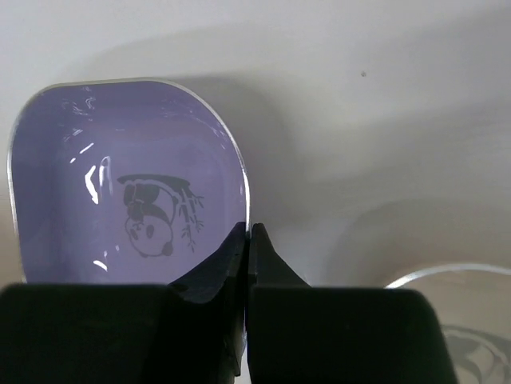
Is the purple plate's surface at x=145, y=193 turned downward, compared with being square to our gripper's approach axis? no
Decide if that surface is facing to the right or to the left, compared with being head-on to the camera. left
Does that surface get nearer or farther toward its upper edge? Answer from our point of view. nearer
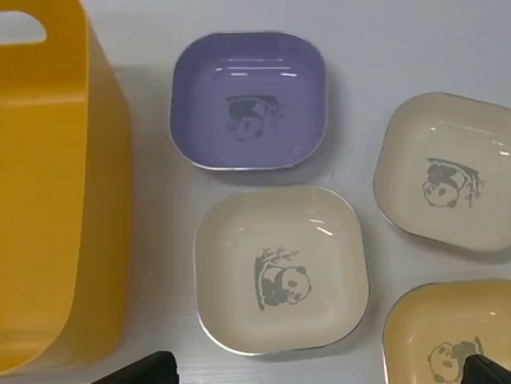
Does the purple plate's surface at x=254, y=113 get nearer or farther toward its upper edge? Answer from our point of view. farther
